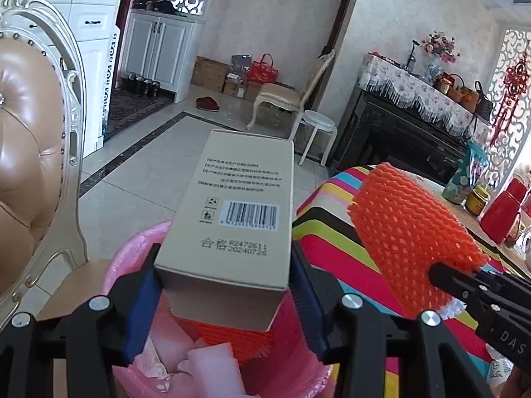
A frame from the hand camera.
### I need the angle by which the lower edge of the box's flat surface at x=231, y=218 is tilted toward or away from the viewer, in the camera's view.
37° toward the viewer

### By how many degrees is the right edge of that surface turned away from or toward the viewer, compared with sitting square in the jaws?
1° away from the viewer

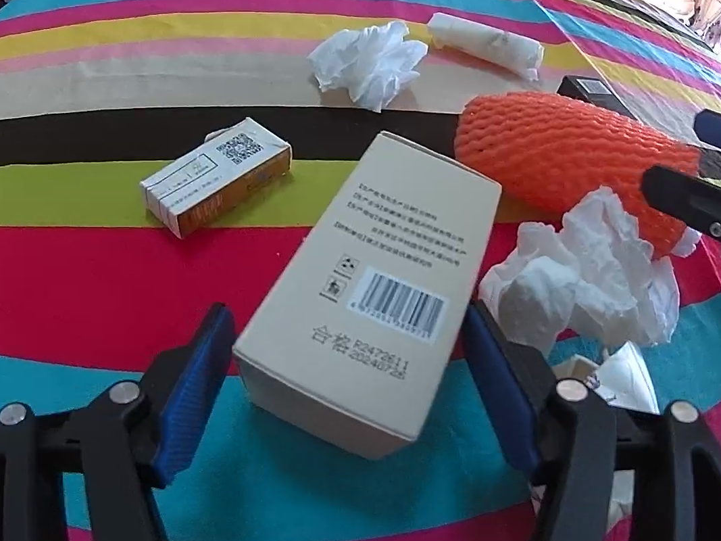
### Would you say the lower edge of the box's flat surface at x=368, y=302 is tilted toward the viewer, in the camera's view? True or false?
true

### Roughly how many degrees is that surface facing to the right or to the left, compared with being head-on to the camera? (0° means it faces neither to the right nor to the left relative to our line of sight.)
11° to the right

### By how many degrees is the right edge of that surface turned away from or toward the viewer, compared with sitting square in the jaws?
7° away from the viewer

